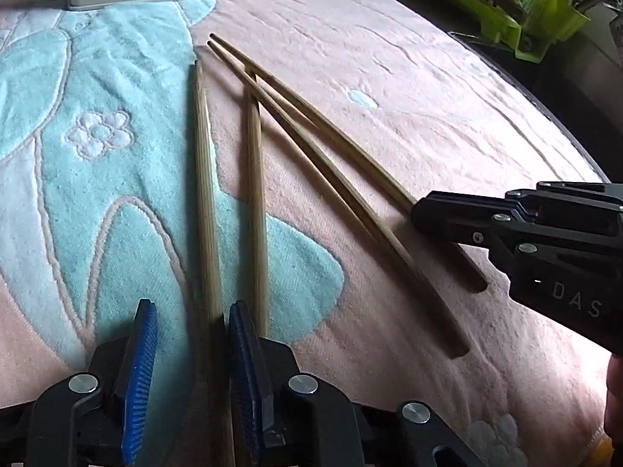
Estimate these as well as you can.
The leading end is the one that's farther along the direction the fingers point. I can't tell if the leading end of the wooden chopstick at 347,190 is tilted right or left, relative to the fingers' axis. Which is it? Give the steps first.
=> Ends: upper 206,43; lower 465,353
Axis, lower to upper (right, down, forward): [-0.55, -0.75, 0.36]
Fingers: [-0.30, -0.31, 0.90]
Result: Left.
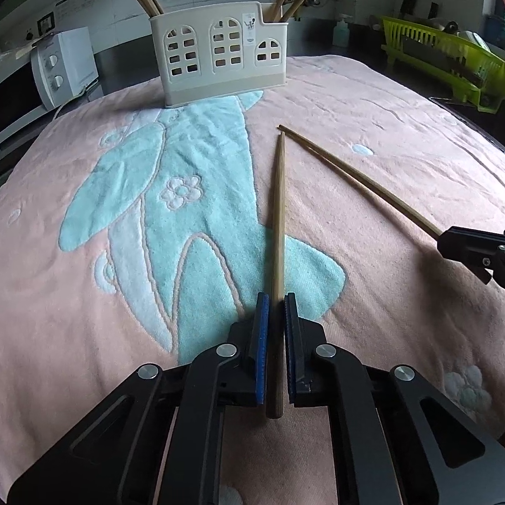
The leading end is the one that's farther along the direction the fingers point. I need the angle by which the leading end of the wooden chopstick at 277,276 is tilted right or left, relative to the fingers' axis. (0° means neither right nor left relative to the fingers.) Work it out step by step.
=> Ends: upper 280,132; lower 274,418
Axis, lower to upper (right, down, forward): [0.08, -0.80, 0.59]
Fingers: [0.08, -0.33, 0.94]
Result: 2° right.
